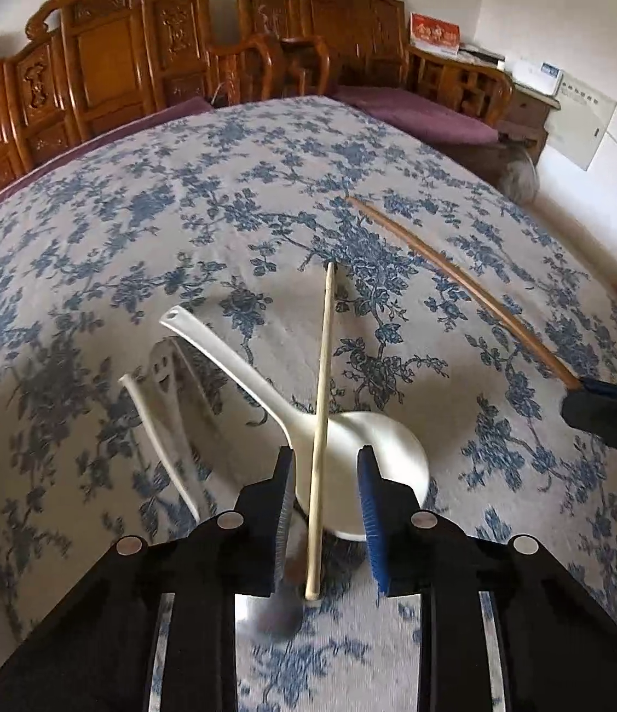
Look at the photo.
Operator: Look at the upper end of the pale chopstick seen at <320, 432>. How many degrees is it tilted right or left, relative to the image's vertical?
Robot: Right by 4 deg.
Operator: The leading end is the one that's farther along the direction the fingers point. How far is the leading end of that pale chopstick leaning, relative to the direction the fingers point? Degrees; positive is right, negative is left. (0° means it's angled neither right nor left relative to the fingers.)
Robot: 3
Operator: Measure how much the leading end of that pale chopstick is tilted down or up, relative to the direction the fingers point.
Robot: Up by 36 deg.
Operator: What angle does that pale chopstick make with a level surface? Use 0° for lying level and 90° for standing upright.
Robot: 8 deg.
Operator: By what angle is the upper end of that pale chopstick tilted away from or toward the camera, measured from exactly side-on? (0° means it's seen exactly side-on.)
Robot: Away from the camera by 37 deg.
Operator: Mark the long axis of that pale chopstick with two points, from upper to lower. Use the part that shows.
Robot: <331, 262> and <310, 600>
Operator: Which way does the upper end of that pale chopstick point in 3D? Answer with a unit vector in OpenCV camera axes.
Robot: (0.08, -0.75, 0.65)
